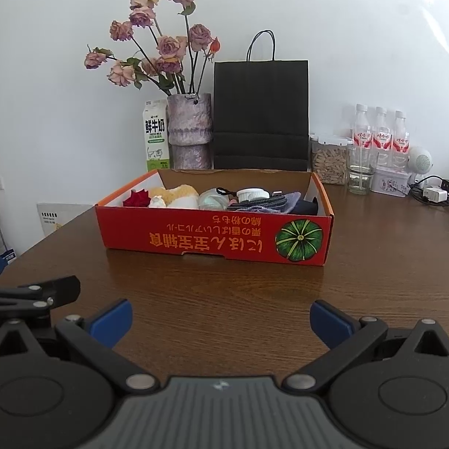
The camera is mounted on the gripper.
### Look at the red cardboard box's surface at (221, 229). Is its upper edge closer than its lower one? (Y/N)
Y

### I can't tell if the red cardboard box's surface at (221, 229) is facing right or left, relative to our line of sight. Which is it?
Left

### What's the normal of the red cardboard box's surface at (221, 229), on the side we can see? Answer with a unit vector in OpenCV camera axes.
(-0.19, 0.46, -0.87)

